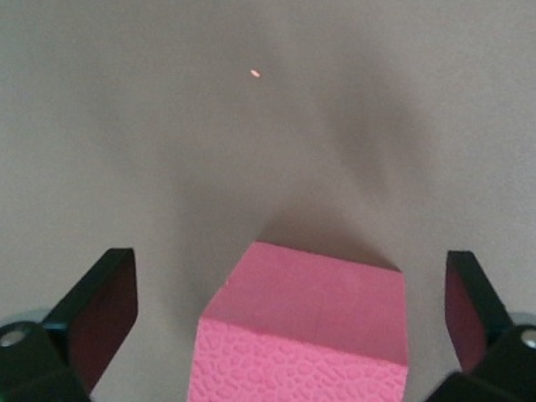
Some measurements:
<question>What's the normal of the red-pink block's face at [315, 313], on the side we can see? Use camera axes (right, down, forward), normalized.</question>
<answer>[0.16, -0.93, -0.32]</answer>
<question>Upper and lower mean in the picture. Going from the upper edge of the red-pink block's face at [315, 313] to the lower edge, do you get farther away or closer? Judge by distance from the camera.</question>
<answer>closer</answer>
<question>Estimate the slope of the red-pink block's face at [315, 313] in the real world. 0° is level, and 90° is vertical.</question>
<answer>90°</answer>
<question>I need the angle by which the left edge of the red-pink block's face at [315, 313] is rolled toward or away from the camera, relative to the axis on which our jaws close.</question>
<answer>12° toward</answer>
